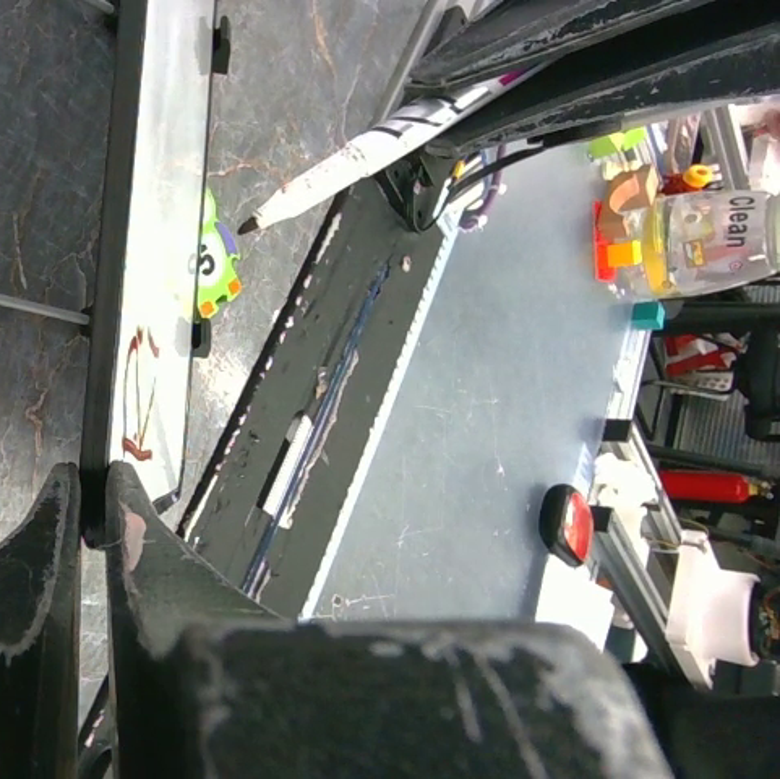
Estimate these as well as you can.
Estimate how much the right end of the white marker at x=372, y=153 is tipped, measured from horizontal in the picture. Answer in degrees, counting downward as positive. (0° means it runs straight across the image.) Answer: -30
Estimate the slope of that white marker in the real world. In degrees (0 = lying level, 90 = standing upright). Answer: 42°
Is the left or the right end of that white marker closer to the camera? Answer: the left end
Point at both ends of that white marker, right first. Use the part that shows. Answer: x=535, y=60 and x=237, y=230
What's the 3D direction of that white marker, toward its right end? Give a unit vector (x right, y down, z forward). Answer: x=0.86, y=-0.48, z=0.17
